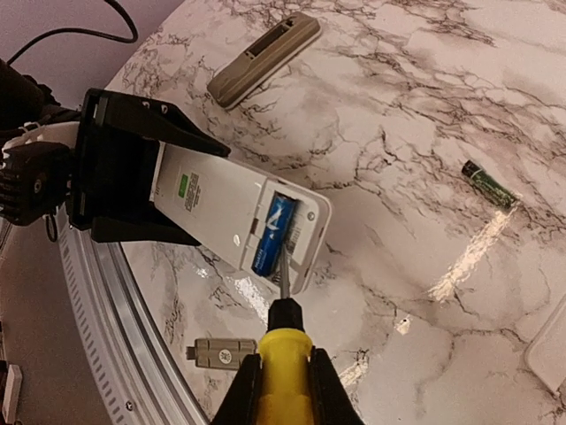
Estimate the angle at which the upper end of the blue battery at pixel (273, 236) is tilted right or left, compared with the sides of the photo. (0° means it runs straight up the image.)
Right by 17 degrees.
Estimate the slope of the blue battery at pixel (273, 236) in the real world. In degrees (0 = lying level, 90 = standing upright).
19 degrees.
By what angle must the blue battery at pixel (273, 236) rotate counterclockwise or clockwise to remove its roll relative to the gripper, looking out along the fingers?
Turn it counterclockwise by 18 degrees.
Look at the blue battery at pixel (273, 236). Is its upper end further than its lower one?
Nope.
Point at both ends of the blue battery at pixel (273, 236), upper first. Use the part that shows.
(285, 196) and (260, 276)
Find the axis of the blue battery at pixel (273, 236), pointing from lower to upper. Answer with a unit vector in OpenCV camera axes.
[0.30, -0.94, -0.19]
